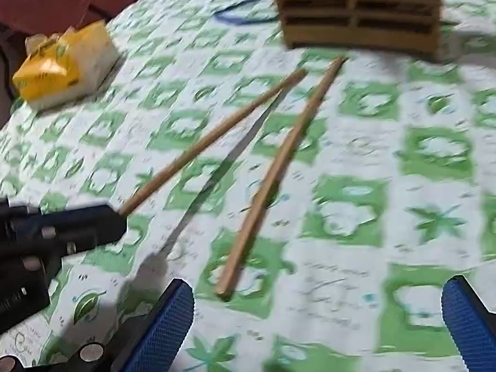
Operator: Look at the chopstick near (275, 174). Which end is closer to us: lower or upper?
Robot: lower
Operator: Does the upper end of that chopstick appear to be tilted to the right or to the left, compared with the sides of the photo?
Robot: right
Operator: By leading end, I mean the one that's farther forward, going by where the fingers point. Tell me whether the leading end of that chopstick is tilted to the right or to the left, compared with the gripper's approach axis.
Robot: right
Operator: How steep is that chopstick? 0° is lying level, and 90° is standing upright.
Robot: 1°
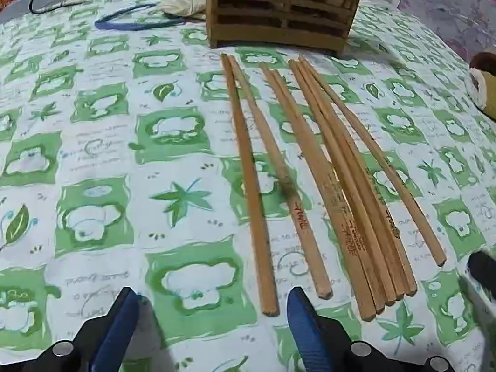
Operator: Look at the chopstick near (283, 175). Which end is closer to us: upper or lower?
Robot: lower
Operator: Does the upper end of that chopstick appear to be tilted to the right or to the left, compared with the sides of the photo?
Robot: left
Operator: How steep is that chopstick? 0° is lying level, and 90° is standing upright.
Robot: 0°
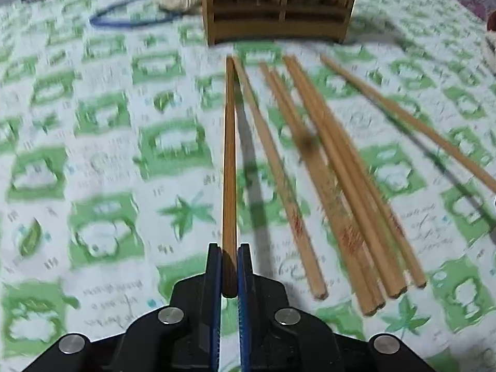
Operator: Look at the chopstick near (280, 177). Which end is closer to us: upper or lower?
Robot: lower
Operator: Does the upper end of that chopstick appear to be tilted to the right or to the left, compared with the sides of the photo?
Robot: left
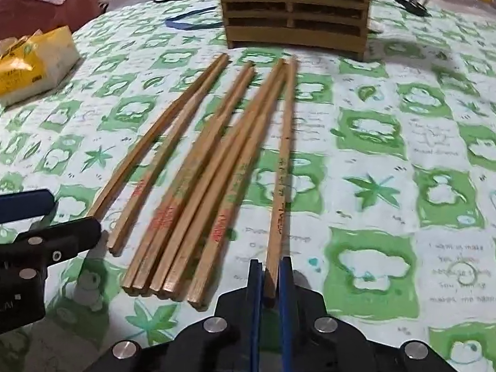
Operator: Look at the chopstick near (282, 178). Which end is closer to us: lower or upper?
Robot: lower
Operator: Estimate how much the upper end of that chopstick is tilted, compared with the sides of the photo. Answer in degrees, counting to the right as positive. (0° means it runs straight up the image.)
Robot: 6
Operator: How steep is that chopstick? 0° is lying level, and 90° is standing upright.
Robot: 0°
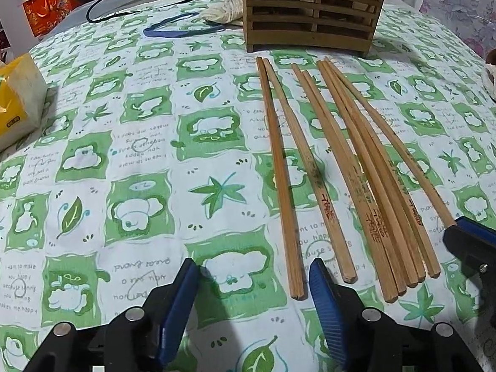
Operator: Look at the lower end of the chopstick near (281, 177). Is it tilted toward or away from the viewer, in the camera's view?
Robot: toward
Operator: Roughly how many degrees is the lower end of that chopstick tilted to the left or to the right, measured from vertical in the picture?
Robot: 9° right
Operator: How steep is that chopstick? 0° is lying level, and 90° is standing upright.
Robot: 1°
